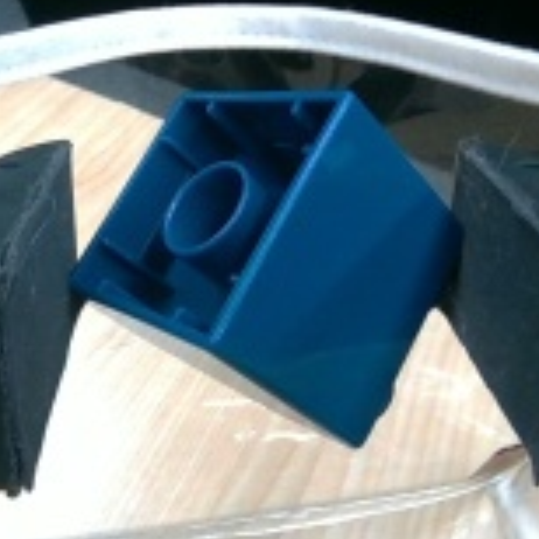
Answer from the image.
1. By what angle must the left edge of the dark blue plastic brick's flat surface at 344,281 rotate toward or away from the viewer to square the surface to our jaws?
turn it away from the viewer by 30°
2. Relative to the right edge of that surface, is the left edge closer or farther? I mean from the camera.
closer
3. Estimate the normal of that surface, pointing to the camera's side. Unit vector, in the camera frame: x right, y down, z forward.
(0.56, 0.14, -0.82)
